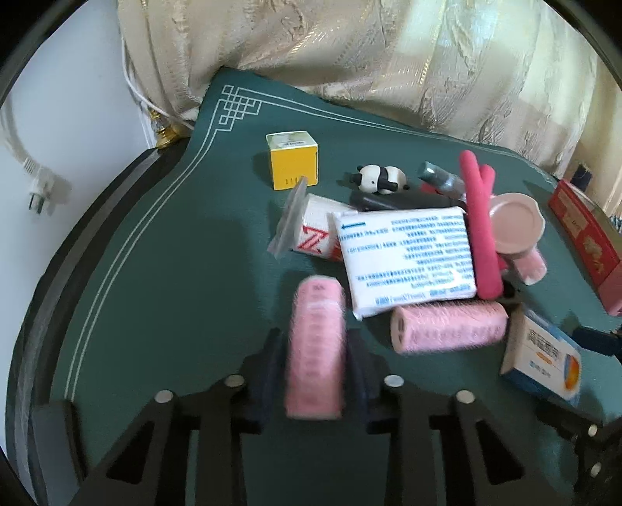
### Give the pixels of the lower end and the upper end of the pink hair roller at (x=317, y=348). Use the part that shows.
(x=313, y=420) and (x=321, y=275)

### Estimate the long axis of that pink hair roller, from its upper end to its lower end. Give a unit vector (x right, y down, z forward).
[-0.06, 0.75, -0.66]

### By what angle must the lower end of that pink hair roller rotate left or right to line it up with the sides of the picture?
turn it 3 degrees right

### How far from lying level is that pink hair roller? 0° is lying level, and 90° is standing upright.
1 degree

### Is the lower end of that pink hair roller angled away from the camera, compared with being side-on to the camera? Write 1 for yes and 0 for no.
0

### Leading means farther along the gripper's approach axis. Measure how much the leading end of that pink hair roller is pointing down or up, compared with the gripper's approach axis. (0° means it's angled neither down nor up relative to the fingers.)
38 degrees up

